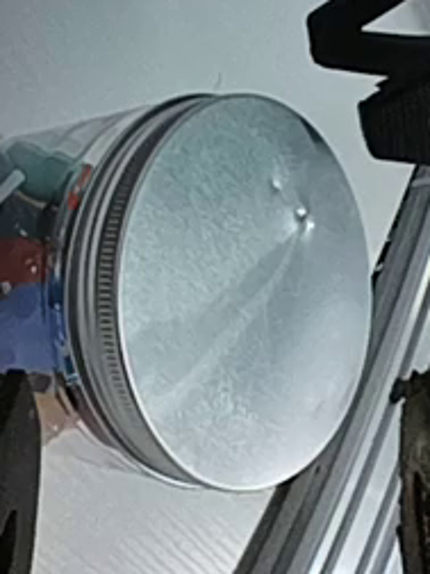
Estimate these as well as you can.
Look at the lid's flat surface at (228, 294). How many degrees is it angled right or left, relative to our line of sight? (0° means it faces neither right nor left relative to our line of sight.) right by 47 degrees
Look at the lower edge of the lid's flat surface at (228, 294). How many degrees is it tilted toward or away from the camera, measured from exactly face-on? 0 degrees
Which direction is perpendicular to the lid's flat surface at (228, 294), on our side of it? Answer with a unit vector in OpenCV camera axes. (0.72, -0.01, -0.69)
